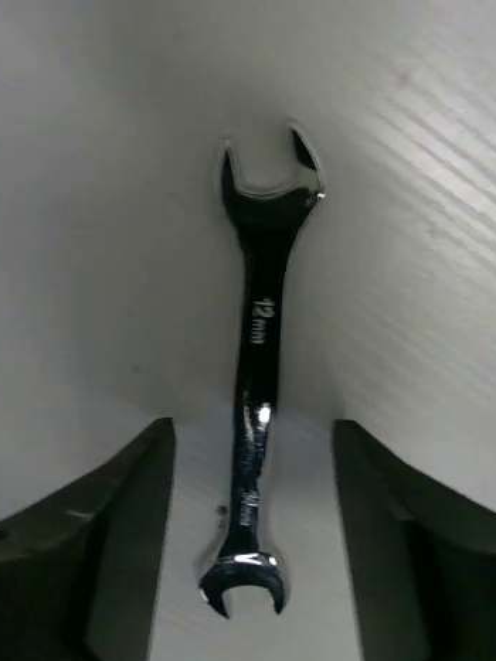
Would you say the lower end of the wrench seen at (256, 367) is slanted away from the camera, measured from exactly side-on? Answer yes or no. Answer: yes
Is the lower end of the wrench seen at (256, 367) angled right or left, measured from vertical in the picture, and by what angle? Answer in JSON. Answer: {"direction": "left", "degrees": 5}
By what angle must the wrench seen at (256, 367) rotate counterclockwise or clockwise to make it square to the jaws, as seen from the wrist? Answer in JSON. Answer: {"turn": "counterclockwise", "degrees": 5}
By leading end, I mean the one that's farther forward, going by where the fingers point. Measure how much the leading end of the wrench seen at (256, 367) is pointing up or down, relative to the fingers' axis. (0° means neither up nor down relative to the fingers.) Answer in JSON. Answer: {"direction": "up", "degrees": 67}
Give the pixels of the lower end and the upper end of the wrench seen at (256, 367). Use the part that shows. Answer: (235, 618) and (276, 125)
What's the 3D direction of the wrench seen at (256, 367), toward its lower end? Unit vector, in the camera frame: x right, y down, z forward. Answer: x=-0.07, y=0.91, z=0.40
